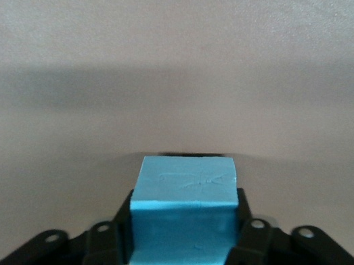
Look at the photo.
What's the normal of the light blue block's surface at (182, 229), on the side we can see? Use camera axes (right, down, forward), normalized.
[-0.06, 0.30, -0.95]

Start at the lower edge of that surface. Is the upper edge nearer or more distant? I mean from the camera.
Nearer

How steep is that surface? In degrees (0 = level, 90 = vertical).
2°

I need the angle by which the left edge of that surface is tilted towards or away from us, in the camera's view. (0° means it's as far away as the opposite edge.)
2° away from us

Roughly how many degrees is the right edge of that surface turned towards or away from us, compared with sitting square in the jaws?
2° away from us

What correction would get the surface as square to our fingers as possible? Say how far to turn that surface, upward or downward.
Turn it 5° upward

